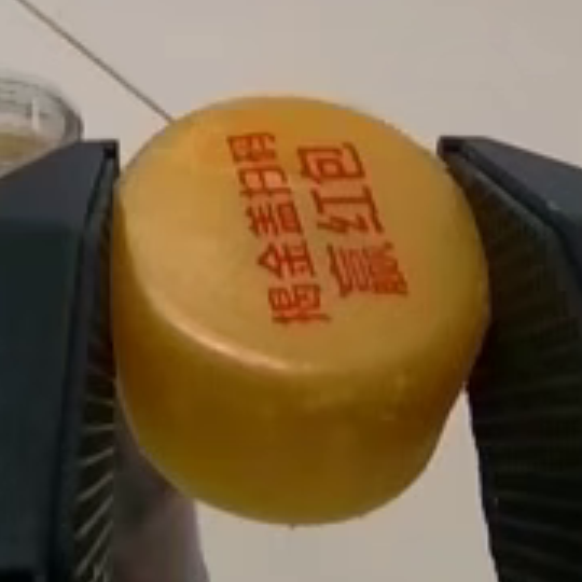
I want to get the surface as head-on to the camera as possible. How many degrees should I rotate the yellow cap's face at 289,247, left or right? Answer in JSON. {"turn": "left", "degrees": 11}
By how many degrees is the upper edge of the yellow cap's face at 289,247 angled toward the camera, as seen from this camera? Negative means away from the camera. -46
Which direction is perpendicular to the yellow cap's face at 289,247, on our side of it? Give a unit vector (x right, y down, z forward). (0.13, -0.69, -0.72)
